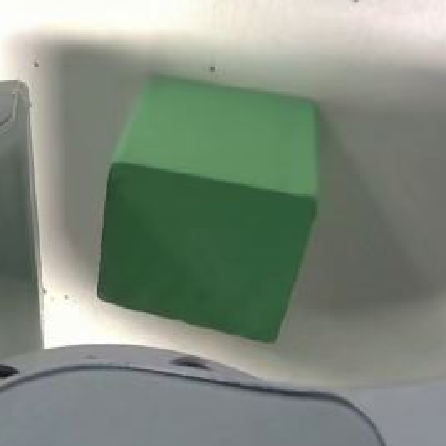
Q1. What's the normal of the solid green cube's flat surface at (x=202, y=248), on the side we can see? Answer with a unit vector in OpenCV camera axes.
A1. [-0.05, 0.51, -0.86]

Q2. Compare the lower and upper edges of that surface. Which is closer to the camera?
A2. upper

